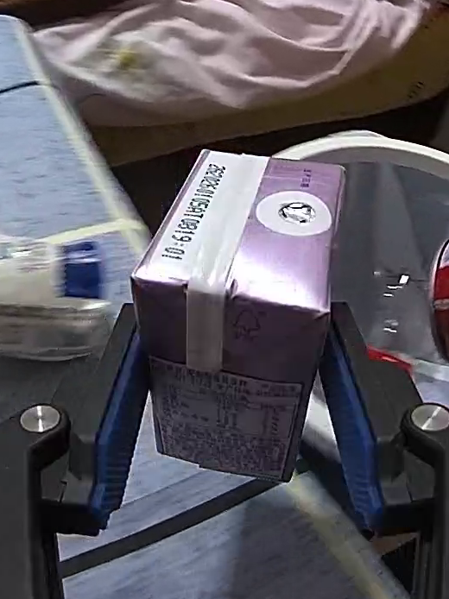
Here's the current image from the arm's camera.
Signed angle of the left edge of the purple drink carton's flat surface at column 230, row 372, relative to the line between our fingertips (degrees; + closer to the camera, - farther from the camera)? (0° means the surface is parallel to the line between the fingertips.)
-9
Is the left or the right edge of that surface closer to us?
right
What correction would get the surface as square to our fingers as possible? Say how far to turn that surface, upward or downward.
turn it up by 16°
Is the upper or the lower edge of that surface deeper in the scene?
lower
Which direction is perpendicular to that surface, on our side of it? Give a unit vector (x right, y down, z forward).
(-0.18, 0.68, -0.71)
